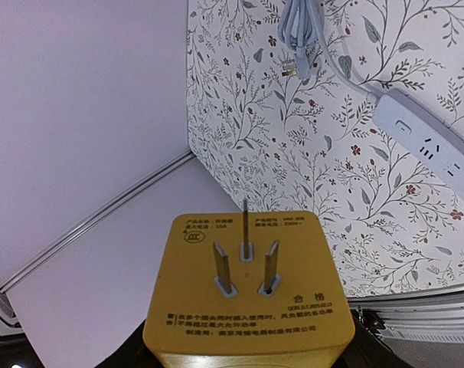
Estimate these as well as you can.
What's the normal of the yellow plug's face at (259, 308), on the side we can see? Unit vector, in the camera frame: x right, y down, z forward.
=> (-0.04, -0.81, -0.58)
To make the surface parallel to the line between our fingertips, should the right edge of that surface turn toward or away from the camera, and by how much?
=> turn it toward the camera by 1°
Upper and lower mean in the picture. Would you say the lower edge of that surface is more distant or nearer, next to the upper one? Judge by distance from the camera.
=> nearer
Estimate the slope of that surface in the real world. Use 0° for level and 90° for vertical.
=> 78°
